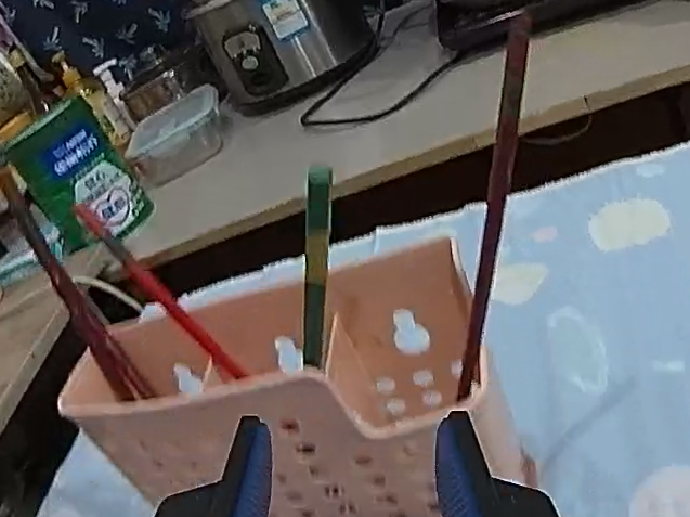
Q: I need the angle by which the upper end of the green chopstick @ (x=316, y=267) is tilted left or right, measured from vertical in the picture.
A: right by 2°
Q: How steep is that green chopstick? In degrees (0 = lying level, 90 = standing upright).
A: 61°
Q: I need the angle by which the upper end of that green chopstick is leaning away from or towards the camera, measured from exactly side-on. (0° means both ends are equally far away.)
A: towards the camera by 42°
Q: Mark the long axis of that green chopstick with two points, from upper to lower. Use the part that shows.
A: (x=320, y=166) and (x=312, y=367)
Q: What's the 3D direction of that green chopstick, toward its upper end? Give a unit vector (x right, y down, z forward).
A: x=0.06, y=-0.77, z=-0.64
